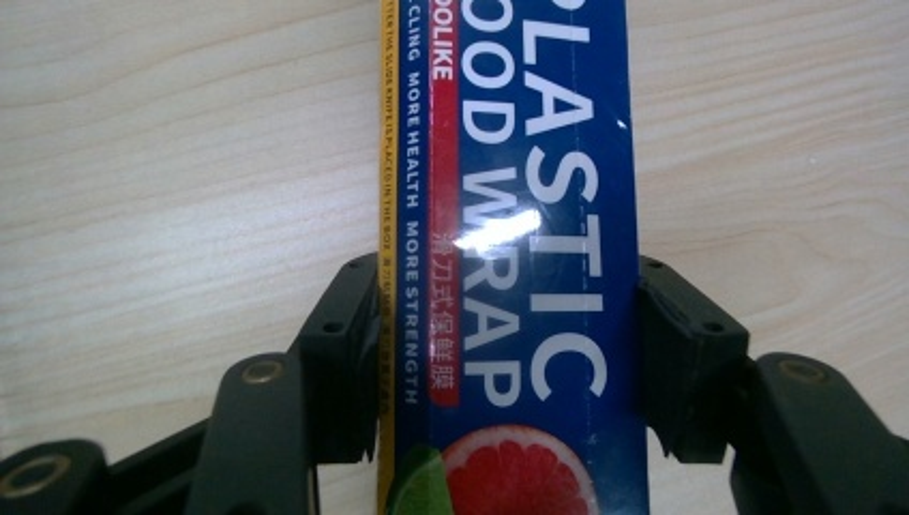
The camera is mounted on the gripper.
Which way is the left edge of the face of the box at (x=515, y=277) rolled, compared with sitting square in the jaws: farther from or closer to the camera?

closer to the camera

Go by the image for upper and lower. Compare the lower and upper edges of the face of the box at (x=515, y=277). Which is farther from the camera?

the upper edge

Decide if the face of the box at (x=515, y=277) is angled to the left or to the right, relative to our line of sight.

to the right

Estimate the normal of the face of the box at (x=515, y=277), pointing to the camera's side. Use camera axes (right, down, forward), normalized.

[0.16, -0.19, -0.97]

